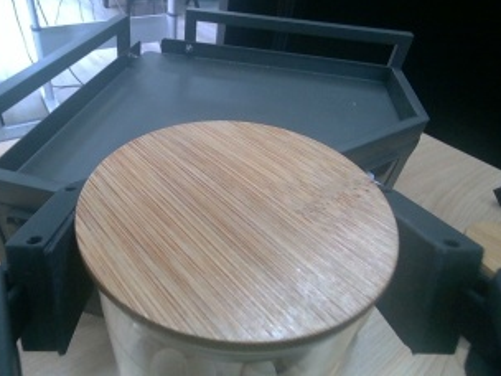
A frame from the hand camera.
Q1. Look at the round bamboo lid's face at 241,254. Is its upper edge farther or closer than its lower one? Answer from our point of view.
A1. farther

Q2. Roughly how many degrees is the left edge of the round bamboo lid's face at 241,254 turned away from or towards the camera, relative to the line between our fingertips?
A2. 1 degree towards

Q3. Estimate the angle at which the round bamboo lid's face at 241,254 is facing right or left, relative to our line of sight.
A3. 8 degrees right

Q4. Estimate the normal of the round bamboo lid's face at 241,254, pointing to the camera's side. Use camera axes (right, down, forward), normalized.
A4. [0.12, -0.75, -0.65]

